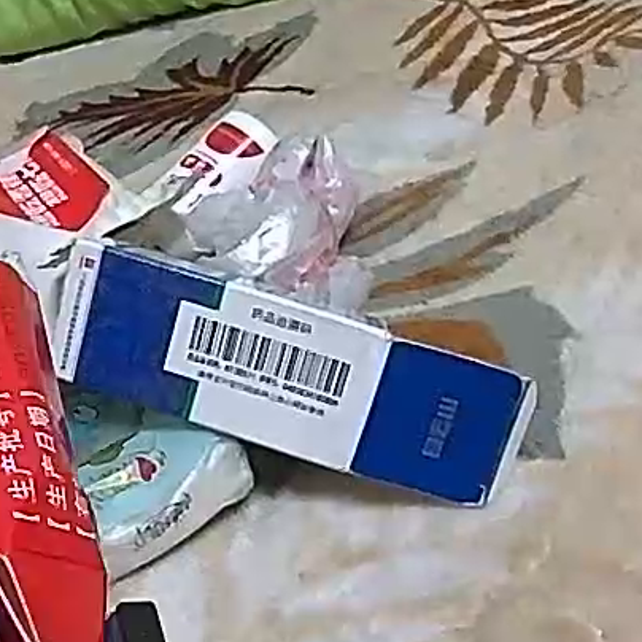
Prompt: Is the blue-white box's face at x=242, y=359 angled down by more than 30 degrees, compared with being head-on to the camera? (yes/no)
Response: No.

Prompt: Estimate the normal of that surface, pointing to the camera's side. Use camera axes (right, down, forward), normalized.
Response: (-0.07, 0.22, -0.97)

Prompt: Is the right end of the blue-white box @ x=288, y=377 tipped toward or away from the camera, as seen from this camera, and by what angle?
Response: 1 degree away.

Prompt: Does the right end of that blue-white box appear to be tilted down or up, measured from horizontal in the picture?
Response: Down.

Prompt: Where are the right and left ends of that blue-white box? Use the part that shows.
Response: x=515, y=458 and x=59, y=300

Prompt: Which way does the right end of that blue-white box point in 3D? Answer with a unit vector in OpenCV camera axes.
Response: (0.95, 0.32, 0.02)

